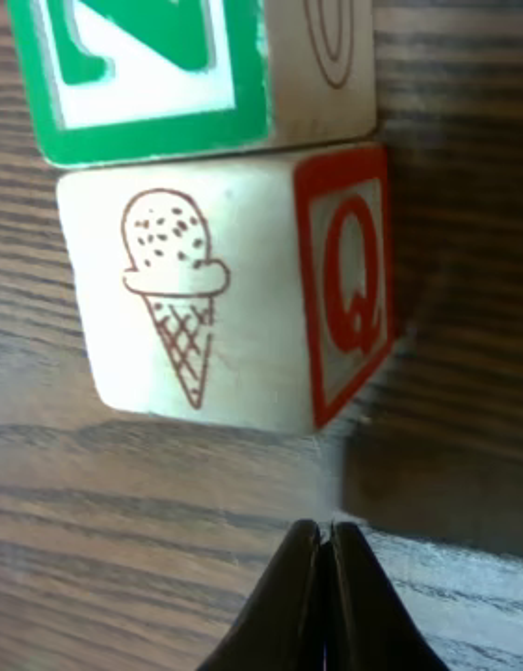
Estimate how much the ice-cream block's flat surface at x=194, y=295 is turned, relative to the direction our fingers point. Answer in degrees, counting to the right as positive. -20
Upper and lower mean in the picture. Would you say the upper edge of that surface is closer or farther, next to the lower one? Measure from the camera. closer
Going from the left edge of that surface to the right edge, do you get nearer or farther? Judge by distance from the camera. nearer
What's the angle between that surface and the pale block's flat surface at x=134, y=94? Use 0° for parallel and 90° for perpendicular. 2°
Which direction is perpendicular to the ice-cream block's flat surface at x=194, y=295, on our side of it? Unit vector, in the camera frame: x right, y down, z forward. (-0.43, 0.34, -0.84)
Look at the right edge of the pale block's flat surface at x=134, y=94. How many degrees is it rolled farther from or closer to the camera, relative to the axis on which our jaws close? closer by 21°
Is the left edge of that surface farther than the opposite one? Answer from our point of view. yep
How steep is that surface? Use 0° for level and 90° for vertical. 1°
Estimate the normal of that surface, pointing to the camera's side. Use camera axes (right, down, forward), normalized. (-0.46, 0.33, -0.83)
